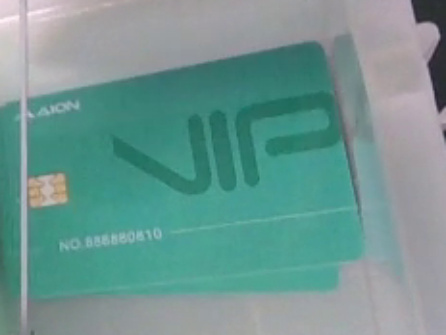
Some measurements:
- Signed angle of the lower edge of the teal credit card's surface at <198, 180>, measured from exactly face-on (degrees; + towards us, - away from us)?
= 2
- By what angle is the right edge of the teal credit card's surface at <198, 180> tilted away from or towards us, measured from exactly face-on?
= towards by 7°
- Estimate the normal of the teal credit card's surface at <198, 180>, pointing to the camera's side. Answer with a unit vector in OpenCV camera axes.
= (-0.09, -0.06, -0.99)
